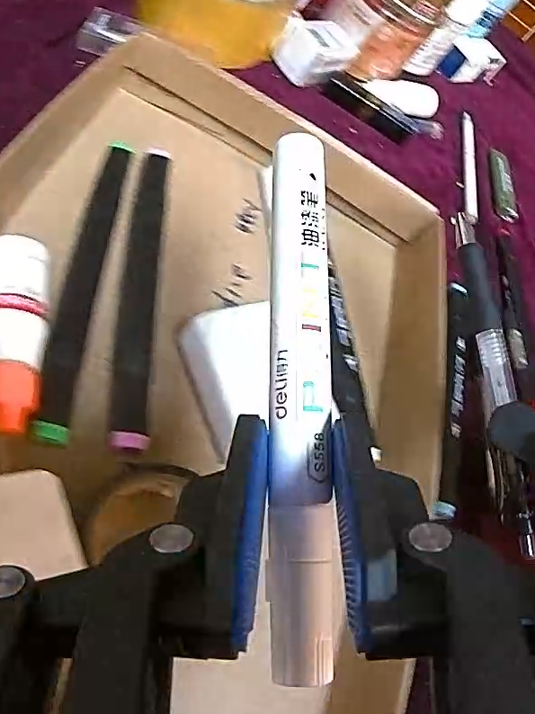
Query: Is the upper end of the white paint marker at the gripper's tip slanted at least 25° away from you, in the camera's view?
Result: No
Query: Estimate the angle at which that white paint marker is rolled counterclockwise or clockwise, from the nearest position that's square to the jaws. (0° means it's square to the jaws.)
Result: 0°
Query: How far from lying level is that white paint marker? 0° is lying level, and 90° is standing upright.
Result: 9°
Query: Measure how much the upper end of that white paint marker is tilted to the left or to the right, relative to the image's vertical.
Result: 0°
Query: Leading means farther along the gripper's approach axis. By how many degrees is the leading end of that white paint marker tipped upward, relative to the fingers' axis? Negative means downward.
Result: 51
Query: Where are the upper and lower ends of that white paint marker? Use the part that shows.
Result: (300,133) and (300,686)
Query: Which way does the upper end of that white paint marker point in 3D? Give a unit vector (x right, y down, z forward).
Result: x=0.02, y=-0.96, z=0.28
